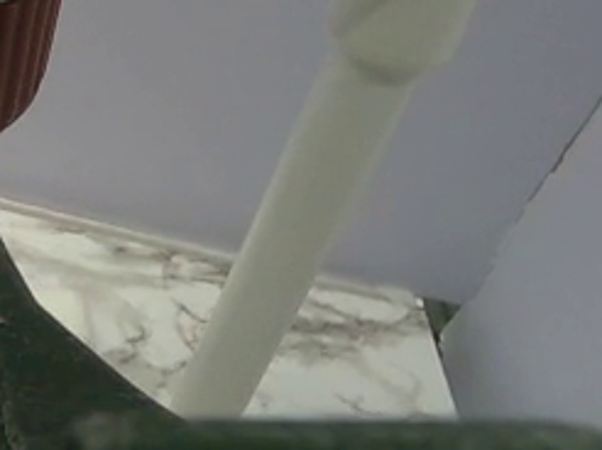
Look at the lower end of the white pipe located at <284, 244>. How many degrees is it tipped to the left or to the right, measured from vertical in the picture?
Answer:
Left by 27 degrees.
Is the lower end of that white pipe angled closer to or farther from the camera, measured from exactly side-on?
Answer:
Farther.
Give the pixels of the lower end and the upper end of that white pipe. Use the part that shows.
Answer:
<195, 421> and <374, 65>
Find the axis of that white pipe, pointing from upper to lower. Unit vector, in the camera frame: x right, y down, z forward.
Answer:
x=-0.37, y=0.74, z=0.56
